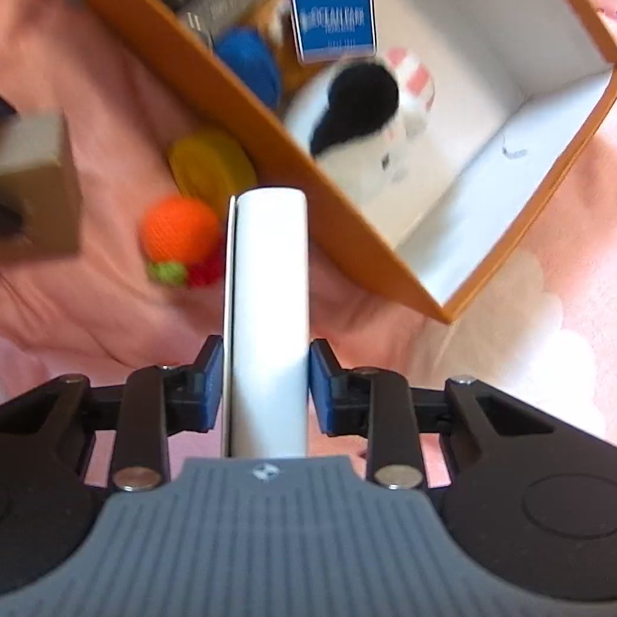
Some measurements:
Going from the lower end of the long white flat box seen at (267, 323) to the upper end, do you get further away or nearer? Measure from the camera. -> Further away
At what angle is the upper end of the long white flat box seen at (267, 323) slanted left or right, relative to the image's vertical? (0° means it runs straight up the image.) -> Right by 3 degrees
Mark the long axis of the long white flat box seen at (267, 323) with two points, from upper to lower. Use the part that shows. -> (274, 186) and (259, 459)
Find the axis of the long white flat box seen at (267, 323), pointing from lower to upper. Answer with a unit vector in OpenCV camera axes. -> (0.03, -0.97, 0.24)
